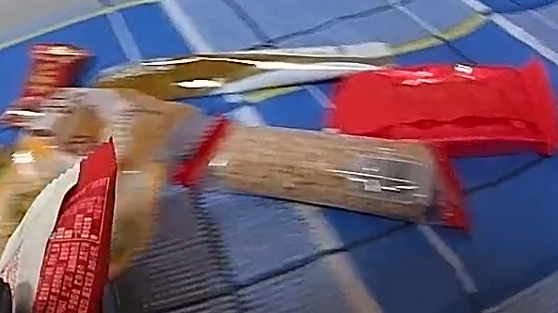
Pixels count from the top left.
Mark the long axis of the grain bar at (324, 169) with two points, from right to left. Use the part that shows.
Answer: (468, 193) and (178, 146)
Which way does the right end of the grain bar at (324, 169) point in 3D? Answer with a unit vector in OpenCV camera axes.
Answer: [0.96, 0.15, -0.25]
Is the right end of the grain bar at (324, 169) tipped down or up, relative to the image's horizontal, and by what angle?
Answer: 9° down
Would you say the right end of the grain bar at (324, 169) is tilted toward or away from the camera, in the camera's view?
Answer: toward the camera
